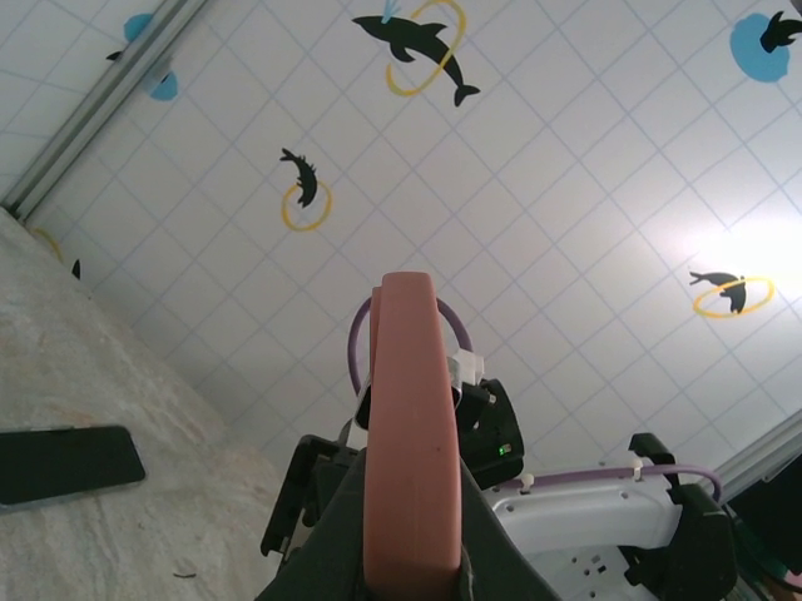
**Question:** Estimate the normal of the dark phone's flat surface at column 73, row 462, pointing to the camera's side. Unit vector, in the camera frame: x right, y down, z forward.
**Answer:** x=0.75, y=-0.64, z=-0.18

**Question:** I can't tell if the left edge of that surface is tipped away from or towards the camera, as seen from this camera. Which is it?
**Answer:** Towards.

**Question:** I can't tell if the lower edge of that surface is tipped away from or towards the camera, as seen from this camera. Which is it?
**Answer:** Towards.

